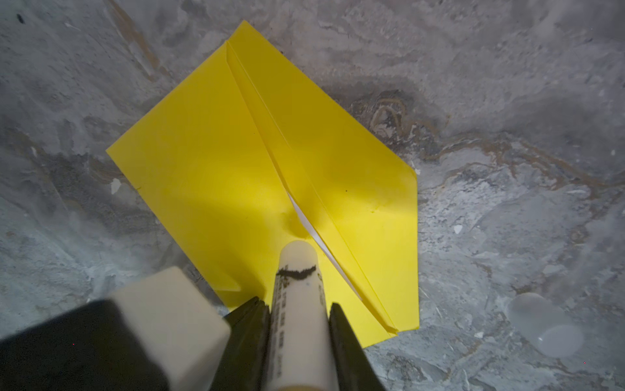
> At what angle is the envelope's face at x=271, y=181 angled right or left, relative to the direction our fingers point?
left by 7°
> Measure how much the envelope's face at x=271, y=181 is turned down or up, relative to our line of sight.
down by 16°
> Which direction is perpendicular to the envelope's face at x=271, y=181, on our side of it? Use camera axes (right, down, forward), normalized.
[-0.04, 0.32, -0.95]
